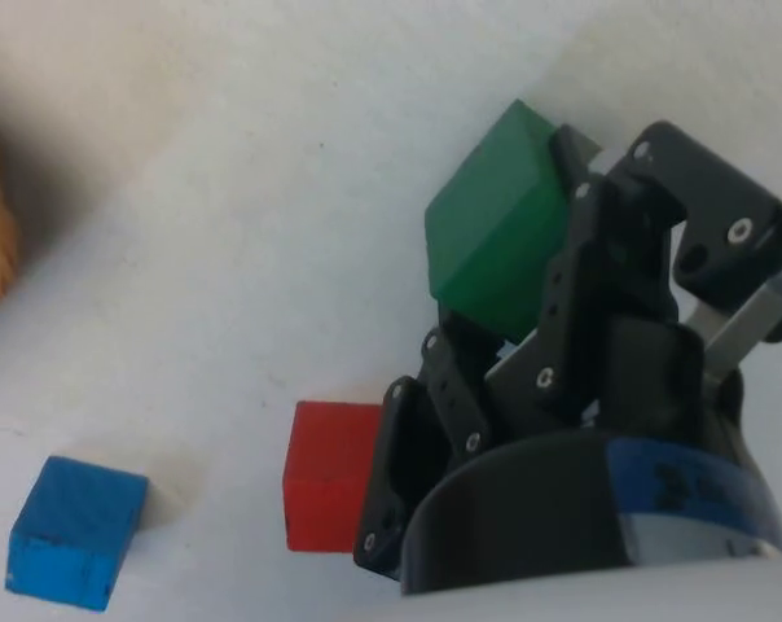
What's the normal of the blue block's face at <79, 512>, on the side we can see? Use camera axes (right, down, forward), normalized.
(0.33, -0.73, -0.60)
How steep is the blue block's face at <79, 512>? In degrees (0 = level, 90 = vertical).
89 degrees.
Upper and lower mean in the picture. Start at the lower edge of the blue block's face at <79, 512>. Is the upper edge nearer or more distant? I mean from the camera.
More distant.
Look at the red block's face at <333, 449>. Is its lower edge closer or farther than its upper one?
Closer.
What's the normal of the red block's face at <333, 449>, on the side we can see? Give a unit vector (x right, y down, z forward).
(0.03, -0.80, -0.60)
